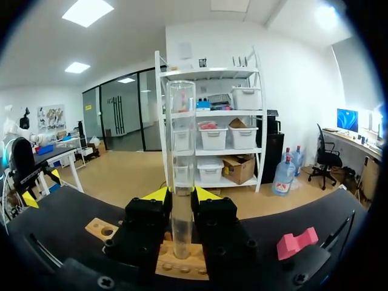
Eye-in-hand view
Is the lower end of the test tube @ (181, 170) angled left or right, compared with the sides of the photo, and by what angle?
0°.
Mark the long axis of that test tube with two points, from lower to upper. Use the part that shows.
(181, 258) and (182, 80)
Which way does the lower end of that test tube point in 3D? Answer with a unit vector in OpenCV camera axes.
(-0.01, 1.00, 0.05)
